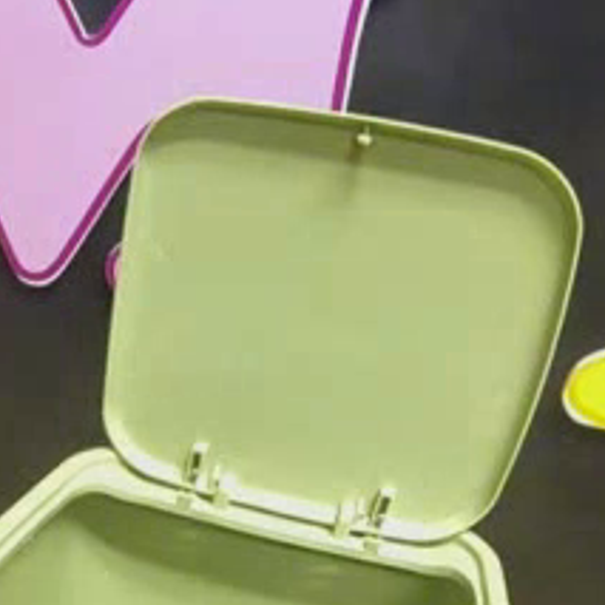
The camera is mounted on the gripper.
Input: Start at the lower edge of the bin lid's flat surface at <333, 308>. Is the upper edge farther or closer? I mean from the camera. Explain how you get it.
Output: Normal (right, down, forward): (-0.11, 0.24, -0.96)
Result: closer
